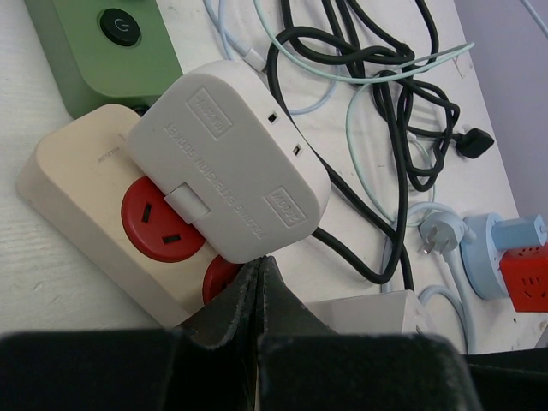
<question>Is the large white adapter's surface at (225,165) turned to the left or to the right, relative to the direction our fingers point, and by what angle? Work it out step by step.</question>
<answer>Normal (right, down, forward): (-0.22, 0.48, -0.85)
Fingers: (0.00, -0.74, 0.67)
Result: 13 deg left</answer>
